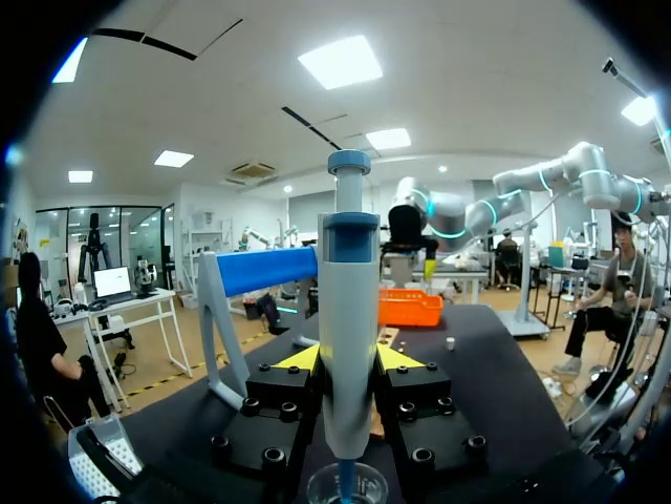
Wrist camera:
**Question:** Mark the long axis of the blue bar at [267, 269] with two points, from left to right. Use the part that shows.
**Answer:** [219, 276] and [316, 262]

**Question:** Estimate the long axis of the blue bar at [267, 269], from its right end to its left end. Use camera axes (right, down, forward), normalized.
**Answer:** x=-0.52, y=0.04, z=-0.85

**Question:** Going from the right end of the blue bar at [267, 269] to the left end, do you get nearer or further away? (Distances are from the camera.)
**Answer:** Nearer

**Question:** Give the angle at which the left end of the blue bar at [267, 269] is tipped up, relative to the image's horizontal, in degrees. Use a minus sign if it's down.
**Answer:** -8

